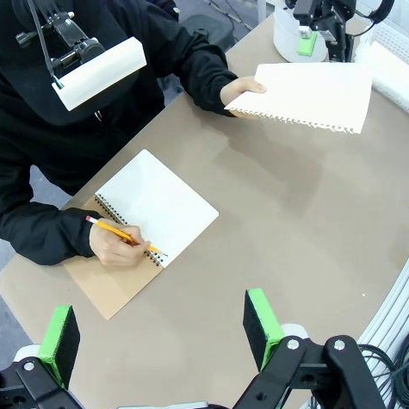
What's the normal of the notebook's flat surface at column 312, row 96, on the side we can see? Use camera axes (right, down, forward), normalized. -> x=-0.48, y=-0.52, z=-0.71
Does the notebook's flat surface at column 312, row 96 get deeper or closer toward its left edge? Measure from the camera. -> Deeper
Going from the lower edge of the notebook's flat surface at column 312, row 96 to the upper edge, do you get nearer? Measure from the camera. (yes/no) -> No
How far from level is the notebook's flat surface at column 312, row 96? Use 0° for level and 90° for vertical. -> 30°
